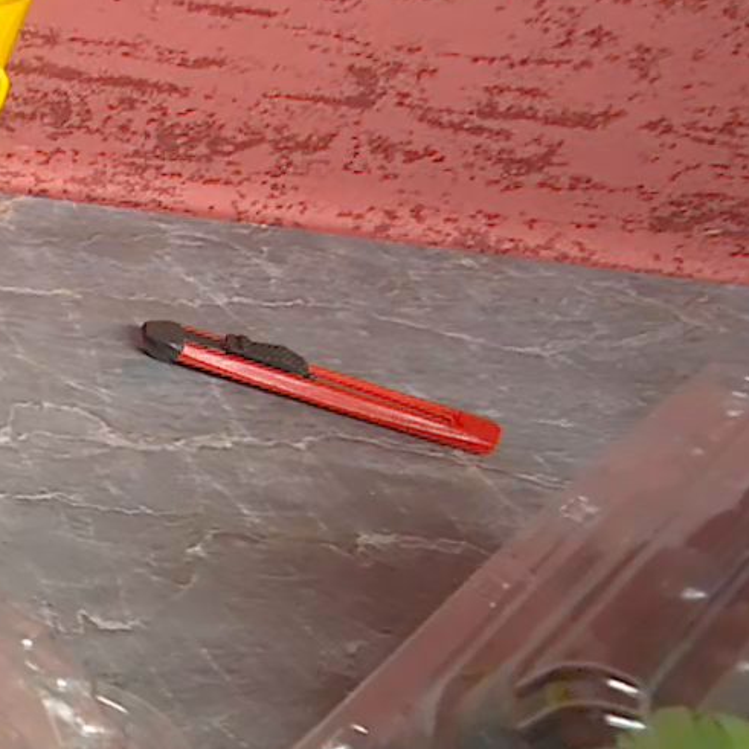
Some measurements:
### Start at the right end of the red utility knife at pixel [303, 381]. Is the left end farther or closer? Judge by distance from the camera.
Closer

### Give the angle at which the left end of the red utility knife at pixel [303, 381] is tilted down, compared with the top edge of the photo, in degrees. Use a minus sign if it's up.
-17

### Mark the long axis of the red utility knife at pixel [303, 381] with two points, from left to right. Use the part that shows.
[139, 329] and [498, 442]

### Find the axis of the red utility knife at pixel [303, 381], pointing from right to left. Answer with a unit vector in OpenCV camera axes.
(-0.84, -0.33, -0.43)

